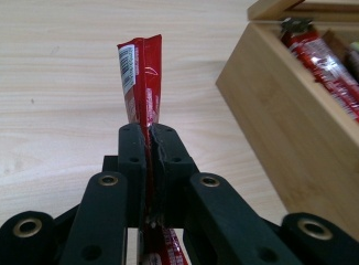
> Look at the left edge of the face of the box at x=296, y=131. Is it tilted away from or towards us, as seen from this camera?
away from us
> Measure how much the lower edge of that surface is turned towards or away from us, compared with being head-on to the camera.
away from us by 5°
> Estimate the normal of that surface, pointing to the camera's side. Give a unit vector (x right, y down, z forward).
(-0.91, 0.06, -0.42)
